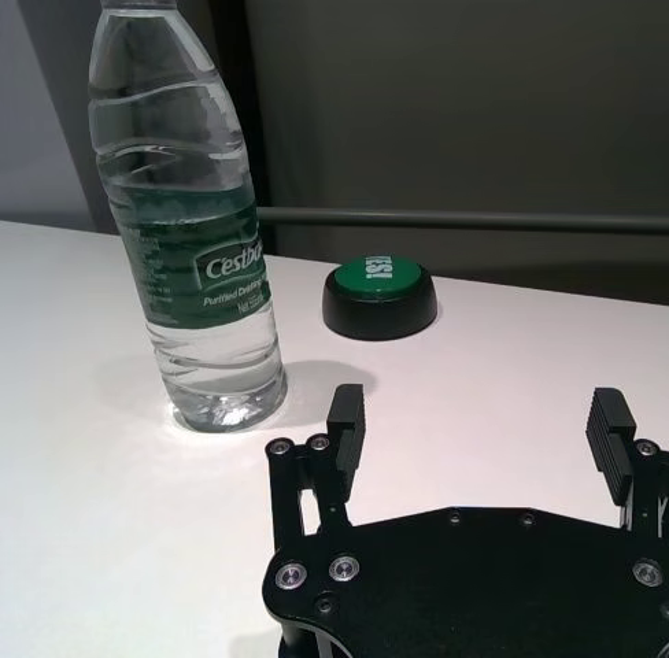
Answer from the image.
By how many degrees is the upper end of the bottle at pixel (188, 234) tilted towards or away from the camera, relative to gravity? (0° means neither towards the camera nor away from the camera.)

2 degrees away from the camera

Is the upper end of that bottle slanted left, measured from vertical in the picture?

Yes

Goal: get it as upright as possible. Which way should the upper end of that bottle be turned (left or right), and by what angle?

0 degrees

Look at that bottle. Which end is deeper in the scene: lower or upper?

The lower end

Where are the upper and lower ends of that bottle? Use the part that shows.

(129, 0) and (238, 429)

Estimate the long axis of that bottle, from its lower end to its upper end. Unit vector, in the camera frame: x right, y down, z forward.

[-0.11, -0.88, -0.46]

